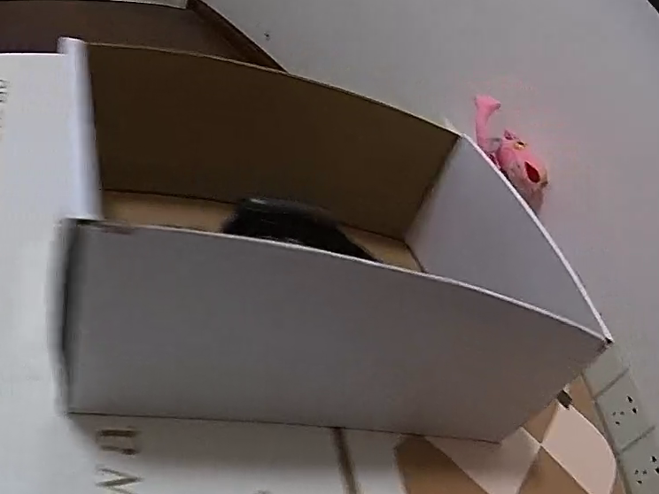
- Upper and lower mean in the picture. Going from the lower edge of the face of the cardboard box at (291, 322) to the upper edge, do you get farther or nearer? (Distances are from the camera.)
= Nearer
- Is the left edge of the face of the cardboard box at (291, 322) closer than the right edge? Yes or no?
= Yes
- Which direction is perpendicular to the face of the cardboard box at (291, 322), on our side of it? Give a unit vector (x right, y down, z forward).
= [0.29, 0.66, -0.69]
